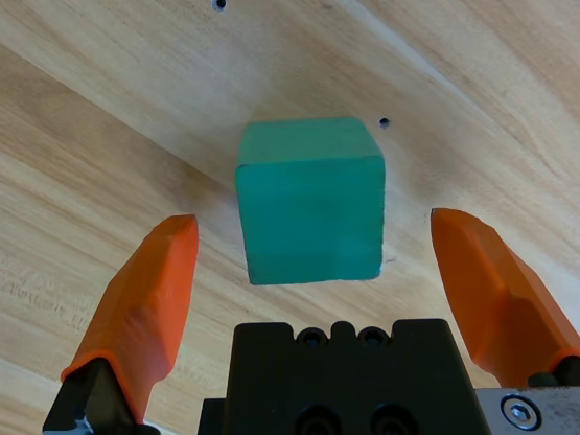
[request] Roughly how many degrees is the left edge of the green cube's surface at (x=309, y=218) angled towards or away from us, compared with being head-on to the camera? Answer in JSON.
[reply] {"direction": "towards", "degrees": 4}
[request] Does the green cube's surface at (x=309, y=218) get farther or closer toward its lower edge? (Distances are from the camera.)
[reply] Farther.
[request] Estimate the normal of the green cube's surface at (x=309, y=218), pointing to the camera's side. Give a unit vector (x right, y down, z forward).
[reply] [0.01, 0.45, -0.89]
